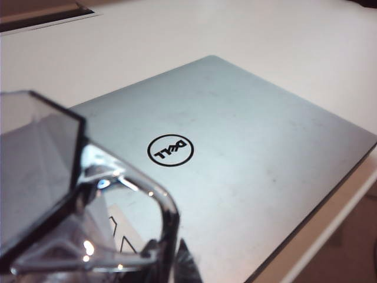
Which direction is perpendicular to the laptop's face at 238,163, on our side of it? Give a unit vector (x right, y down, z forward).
[0.01, -0.74, -0.67]
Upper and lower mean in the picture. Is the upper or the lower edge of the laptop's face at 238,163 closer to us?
lower
